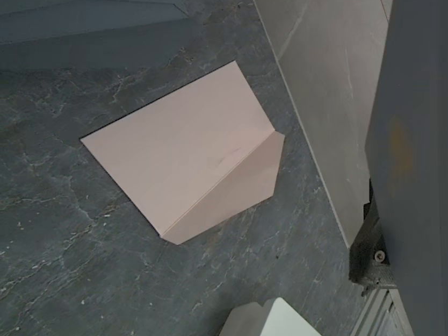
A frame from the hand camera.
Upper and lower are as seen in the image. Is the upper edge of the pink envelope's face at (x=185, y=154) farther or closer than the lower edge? farther
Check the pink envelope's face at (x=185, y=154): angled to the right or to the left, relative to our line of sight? right
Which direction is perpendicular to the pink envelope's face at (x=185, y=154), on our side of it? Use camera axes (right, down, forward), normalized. [0.71, -0.25, -0.66]
